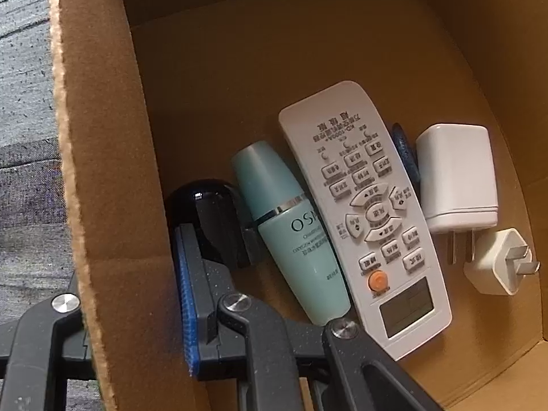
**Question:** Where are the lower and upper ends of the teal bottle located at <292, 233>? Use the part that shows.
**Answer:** <333, 320> and <247, 147>

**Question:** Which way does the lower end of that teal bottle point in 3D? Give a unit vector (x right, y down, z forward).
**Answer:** [0.48, 0.88, -0.07]

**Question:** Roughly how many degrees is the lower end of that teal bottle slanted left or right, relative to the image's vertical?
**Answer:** right by 27 degrees

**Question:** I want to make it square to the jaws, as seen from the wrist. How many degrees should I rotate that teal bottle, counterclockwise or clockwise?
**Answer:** turn it clockwise by 29 degrees

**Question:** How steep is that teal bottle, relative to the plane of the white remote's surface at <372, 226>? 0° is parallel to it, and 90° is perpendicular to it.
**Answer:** 3 degrees

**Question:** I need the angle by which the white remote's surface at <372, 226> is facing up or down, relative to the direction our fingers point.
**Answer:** up by 30 degrees

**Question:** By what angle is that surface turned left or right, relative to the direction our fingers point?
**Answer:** left by 16 degrees

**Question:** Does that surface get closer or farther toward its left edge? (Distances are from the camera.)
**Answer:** closer

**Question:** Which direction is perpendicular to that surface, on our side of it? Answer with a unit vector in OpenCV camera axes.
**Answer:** [0.12, -0.07, -0.99]

